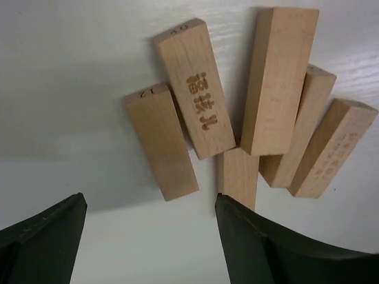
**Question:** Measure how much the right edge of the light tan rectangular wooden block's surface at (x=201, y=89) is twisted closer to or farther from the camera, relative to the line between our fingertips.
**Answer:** 9 deg farther.

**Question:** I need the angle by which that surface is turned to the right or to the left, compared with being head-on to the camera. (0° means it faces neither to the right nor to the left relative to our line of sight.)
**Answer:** 17 deg right.

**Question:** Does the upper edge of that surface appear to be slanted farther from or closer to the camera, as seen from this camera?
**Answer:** Closer.

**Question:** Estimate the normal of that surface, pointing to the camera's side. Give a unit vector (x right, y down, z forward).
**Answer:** [0.24, 0.51, -0.83]

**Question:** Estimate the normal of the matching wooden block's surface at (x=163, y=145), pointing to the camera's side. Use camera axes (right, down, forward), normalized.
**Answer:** [0.24, 0.50, -0.83]

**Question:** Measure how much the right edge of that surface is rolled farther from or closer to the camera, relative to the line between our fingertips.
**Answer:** 8 deg farther.

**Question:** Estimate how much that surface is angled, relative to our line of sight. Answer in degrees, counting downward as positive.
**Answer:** 31

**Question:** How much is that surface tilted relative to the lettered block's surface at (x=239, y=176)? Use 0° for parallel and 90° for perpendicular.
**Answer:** 1 deg.

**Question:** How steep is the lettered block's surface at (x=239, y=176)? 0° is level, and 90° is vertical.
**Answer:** 2 deg.

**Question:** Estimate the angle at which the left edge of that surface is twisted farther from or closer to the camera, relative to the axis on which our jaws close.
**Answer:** 7 deg closer.

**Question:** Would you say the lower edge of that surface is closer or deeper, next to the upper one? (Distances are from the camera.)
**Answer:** Deeper.

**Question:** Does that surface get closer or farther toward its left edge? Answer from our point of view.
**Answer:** Closer.

